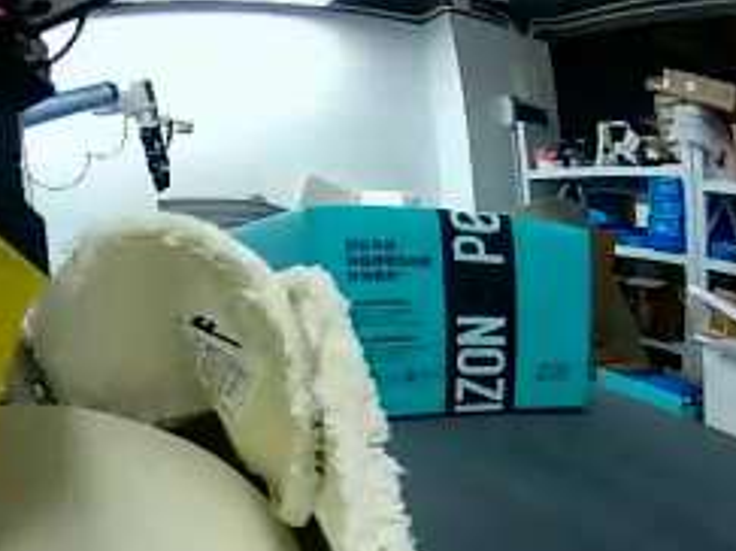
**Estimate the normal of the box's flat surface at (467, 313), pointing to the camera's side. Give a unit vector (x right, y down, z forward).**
[0.39, 0.02, -0.92]

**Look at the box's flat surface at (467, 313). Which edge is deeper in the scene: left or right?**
Right.

